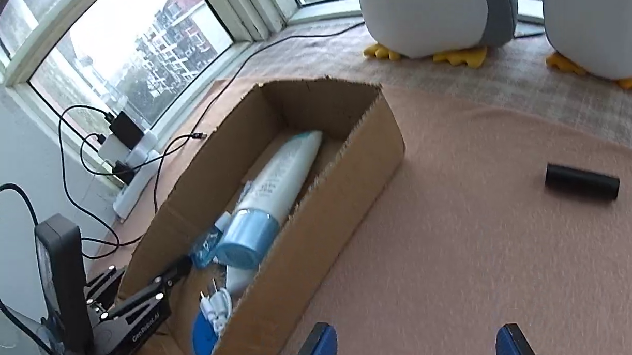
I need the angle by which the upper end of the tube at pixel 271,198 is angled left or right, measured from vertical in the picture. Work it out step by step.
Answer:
Ends: upper 316,128; lower 231,270
Result: 31° right
